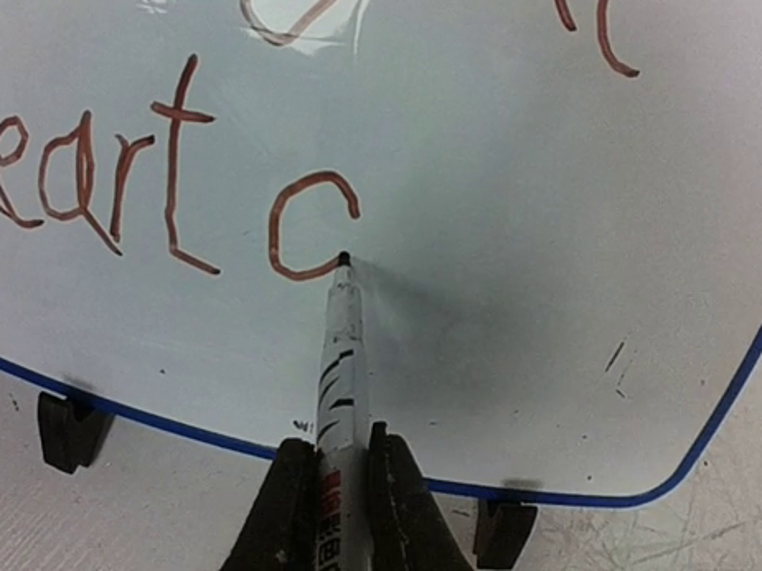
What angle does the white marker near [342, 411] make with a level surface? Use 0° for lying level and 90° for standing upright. 30 deg
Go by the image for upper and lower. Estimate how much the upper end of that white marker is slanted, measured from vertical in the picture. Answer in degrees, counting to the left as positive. 0
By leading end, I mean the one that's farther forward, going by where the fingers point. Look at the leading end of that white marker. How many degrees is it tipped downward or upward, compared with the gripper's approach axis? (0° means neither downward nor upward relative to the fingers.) 6 deg down
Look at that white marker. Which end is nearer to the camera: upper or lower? Lower
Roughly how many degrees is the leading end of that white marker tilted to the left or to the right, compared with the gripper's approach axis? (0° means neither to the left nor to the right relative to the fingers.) 1 deg right
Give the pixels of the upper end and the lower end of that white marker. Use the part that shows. [343, 253] and [342, 570]
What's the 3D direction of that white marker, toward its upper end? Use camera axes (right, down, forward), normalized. x=-0.06, y=-0.52, z=0.85
